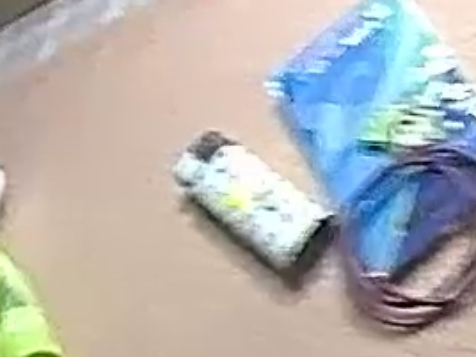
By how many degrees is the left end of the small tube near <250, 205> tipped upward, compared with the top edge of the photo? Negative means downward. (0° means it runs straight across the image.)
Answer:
37
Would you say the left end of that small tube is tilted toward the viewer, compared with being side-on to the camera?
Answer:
No
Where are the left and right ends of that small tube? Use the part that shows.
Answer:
<181, 153> and <321, 257>
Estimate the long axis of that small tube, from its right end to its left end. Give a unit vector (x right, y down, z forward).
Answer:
x=-0.48, y=-0.34, z=0.81
